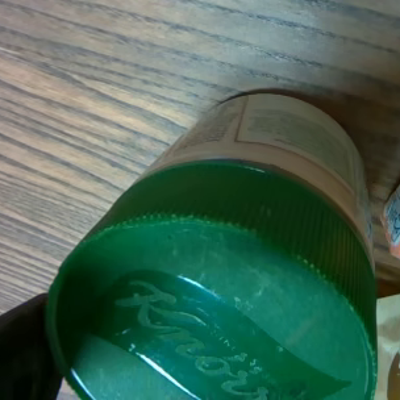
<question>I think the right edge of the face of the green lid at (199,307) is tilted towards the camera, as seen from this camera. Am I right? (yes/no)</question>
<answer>Yes</answer>
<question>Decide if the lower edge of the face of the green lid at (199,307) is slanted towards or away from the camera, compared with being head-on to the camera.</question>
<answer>Away</answer>
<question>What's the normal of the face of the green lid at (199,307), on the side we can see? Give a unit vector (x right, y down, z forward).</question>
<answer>(-0.30, 0.48, -0.82)</answer>
